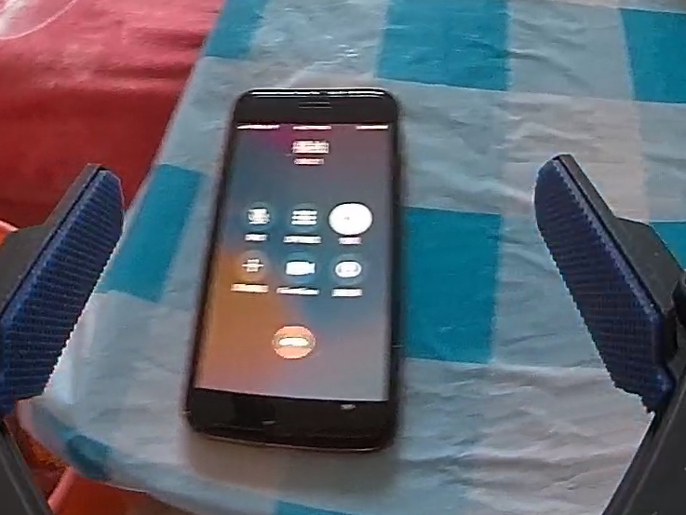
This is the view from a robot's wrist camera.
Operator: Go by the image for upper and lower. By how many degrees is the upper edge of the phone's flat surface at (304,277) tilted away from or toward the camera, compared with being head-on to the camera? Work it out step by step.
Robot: Normal (right, down, forward): [-0.07, -0.34, -0.94]
Result: Away by 18°
